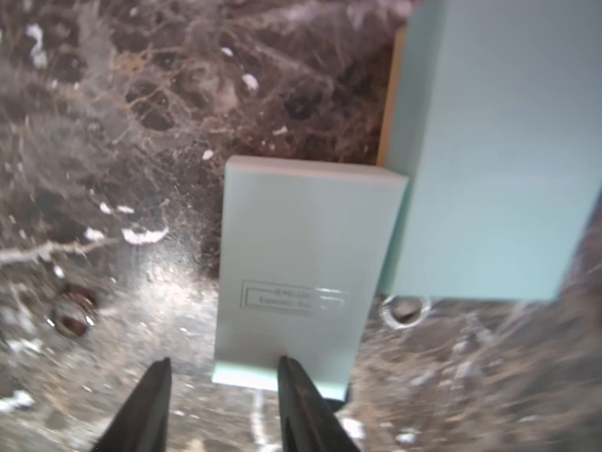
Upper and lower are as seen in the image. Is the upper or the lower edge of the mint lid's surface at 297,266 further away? The lower edge.
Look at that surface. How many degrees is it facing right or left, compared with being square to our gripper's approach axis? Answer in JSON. {"direction": "left", "degrees": 5}
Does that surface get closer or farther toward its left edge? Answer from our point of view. Closer.
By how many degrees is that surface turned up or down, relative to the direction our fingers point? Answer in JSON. {"direction": "up", "degrees": 7}
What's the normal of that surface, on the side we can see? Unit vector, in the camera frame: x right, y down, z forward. [0.18, 0.34, -0.92]
